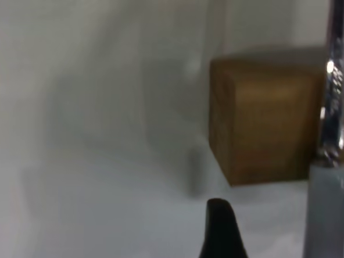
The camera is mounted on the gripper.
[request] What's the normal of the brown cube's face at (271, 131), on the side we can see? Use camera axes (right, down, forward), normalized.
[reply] [0.07, 0.34, -0.94]
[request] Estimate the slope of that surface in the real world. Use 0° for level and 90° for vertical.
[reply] 1 degree
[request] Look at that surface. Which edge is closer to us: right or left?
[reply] Left
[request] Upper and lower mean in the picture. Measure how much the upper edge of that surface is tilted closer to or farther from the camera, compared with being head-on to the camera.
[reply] 22 degrees closer
